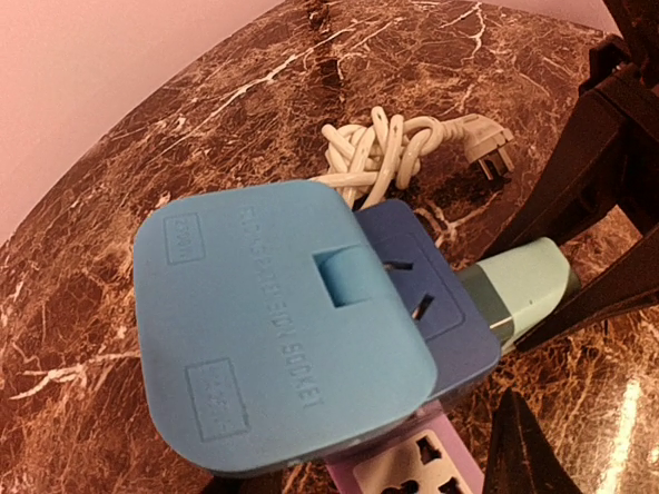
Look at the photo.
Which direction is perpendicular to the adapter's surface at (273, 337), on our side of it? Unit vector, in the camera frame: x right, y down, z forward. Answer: [0.13, -0.62, -0.77]
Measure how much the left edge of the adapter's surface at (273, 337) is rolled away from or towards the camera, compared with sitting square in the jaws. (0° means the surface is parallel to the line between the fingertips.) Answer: 11 deg towards
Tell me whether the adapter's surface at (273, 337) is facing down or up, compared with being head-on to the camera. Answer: Up
